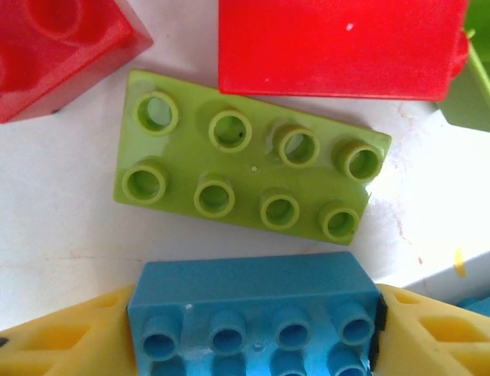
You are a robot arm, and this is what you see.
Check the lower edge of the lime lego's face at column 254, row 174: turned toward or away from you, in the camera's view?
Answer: away
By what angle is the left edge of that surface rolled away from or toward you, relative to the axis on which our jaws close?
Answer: toward by 5 degrees
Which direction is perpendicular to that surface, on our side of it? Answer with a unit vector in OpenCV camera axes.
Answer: x=0.07, y=0.33, z=-0.94
